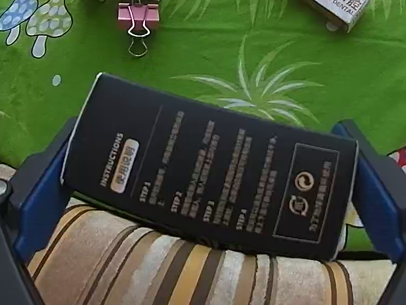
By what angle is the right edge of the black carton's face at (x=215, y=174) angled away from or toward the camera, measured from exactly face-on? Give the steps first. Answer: Normal (right, down, forward): (-0.04, -0.12, -0.99)
Result: 0 degrees
